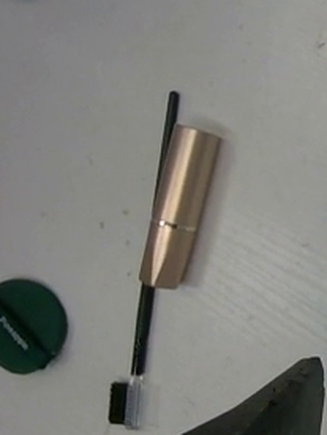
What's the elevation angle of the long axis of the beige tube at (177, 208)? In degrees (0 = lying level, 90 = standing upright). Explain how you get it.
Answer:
Ends: upper (196, 129); lower (160, 288)
Axis, lower to upper (right, down, forward): x=0.22, y=-0.97, z=-0.09
Up: x=-0.57, y=-0.04, z=-0.82
Result: 1 degree
